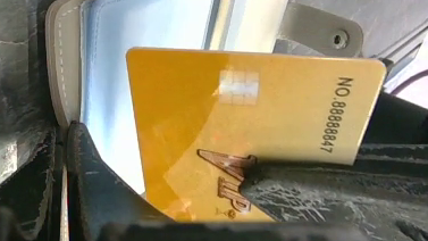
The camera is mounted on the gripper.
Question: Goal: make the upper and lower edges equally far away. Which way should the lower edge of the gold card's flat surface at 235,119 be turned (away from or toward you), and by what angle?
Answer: turn it toward me by 34°

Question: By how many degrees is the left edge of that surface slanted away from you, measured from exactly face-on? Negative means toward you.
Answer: 7

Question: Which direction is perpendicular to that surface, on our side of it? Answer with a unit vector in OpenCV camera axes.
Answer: x=-0.14, y=0.55, z=-0.82

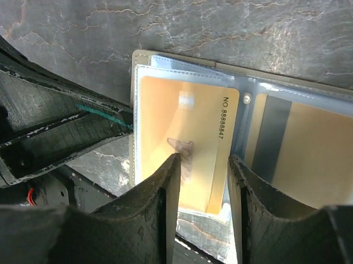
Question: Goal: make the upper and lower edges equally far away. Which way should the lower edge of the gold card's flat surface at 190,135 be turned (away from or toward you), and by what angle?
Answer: turn it toward me by 20°

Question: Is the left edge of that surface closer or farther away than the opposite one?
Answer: farther away

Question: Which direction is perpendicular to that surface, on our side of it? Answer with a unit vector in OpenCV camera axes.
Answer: x=-0.44, y=0.31, z=-0.85

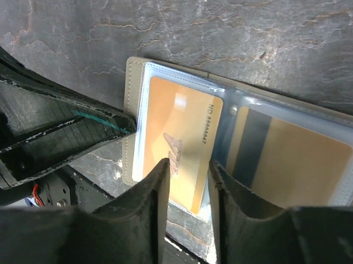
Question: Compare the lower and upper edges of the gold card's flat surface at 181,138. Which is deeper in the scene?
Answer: lower

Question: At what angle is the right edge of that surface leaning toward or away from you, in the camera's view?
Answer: toward by 36°

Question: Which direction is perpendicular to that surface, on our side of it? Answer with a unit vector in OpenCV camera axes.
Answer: x=-0.58, y=0.24, z=-0.78

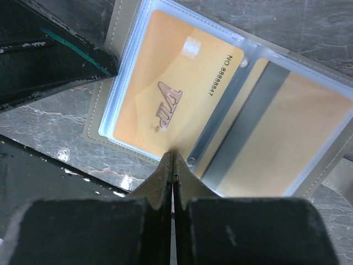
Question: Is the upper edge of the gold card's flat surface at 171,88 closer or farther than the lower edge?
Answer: closer

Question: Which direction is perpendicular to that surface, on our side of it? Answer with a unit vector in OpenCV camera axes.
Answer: x=-0.17, y=0.37, z=-0.91

